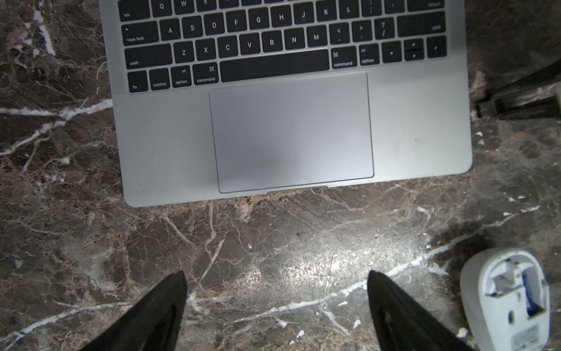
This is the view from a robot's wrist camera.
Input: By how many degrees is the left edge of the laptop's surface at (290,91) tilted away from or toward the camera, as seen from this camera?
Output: 3° toward the camera
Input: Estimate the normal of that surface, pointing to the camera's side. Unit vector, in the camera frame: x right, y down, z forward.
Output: x=0.01, y=0.10, z=-1.00
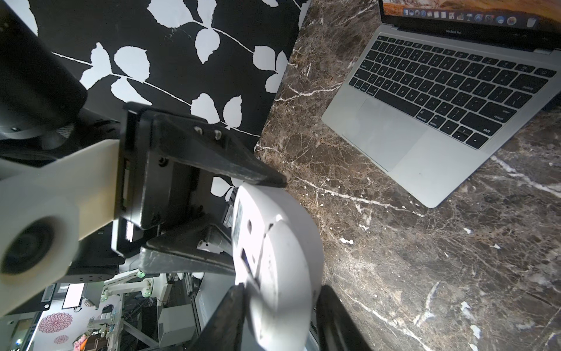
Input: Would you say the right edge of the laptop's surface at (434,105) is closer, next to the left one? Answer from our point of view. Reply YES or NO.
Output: YES
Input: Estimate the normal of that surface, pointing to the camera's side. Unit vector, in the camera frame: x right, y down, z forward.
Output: x=-0.73, y=-0.20, z=-0.65
